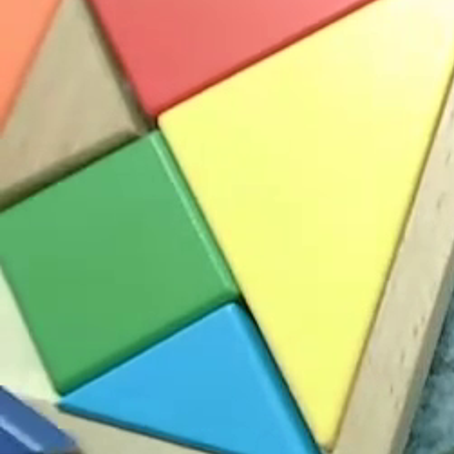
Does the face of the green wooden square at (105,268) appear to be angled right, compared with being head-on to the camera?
No

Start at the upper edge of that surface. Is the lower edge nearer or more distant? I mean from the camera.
Nearer

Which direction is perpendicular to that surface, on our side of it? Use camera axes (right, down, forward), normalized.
[-0.40, -0.27, -0.87]

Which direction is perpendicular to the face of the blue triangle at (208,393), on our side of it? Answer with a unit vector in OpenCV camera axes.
[-0.40, -0.24, -0.88]

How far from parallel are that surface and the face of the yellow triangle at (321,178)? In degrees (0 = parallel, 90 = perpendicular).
2°

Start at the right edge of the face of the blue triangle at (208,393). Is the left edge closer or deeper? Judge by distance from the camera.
Deeper

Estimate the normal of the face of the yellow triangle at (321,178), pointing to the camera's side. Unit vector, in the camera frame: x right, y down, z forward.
[-0.39, -0.27, -0.88]

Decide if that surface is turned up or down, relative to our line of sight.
Up

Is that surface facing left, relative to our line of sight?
Yes

